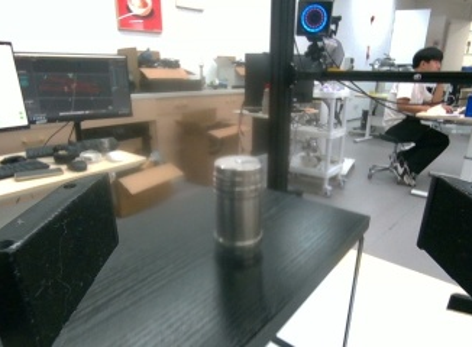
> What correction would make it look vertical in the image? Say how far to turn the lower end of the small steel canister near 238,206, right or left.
turn it left by 5 degrees
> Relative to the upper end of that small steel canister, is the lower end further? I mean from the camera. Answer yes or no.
yes
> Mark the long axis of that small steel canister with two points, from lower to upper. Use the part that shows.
243,258 and 234,155
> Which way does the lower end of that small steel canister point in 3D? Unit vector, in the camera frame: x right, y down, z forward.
x=0.08, y=0.95, z=0.30
